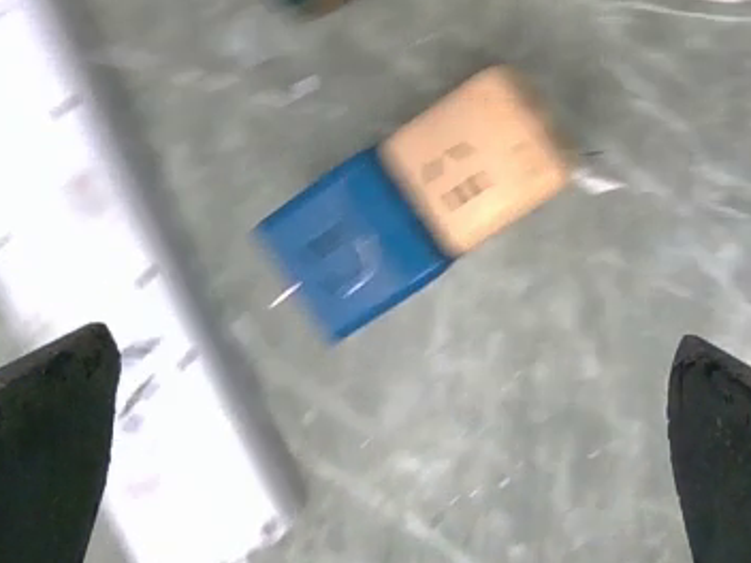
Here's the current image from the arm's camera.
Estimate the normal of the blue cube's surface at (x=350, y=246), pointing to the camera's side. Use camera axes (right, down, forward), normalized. [-0.29, 0.22, -0.93]
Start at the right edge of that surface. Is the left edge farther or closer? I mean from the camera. Farther
